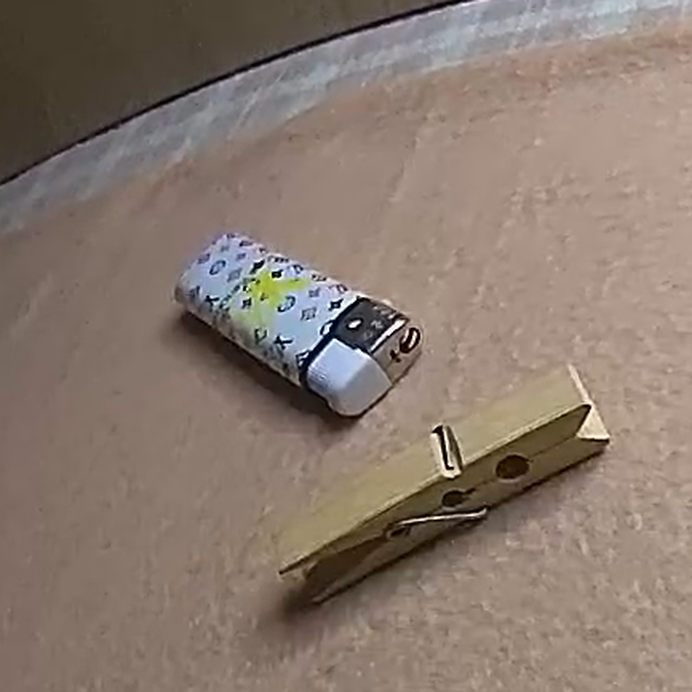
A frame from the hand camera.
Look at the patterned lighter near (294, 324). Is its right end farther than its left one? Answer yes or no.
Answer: No.
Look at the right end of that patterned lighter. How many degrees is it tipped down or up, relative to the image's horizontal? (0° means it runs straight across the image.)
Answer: Down by 31 degrees.
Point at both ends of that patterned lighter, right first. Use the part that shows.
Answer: (399, 388) and (189, 262)
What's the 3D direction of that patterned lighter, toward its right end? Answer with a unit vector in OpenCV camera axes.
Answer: x=0.54, y=0.34, z=-0.77
